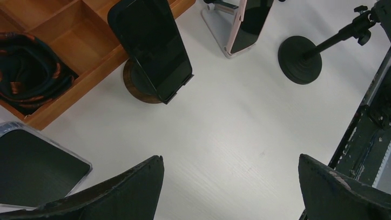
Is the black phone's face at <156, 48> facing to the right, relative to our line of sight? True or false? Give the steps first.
Normal (right, down, forward): [0.73, 0.44, -0.53]
Result: True.
